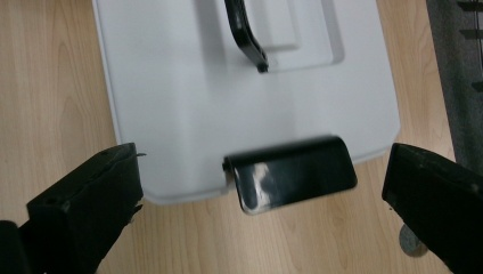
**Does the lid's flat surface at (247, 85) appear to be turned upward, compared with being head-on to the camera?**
Yes.

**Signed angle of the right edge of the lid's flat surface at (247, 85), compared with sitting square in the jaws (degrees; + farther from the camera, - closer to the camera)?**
9

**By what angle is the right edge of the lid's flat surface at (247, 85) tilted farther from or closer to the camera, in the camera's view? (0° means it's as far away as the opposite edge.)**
Farther by 11 degrees.

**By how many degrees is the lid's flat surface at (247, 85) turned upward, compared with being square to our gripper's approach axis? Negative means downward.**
24

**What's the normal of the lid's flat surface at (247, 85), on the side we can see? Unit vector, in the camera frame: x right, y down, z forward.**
x=0.16, y=-0.10, z=-0.98

